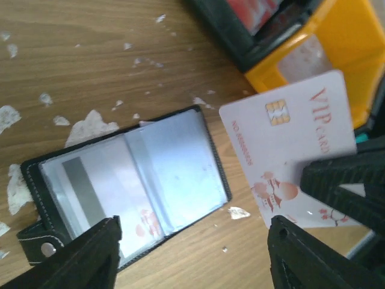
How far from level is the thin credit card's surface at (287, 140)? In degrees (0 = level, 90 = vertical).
59 degrees

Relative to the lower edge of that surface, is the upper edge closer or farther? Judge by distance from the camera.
Closer

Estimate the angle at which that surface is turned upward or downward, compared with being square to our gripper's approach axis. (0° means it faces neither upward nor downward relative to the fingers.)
Down by 6 degrees

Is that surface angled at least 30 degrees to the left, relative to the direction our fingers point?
No

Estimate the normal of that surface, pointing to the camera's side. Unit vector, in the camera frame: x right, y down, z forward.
(-0.30, 0.49, -0.82)

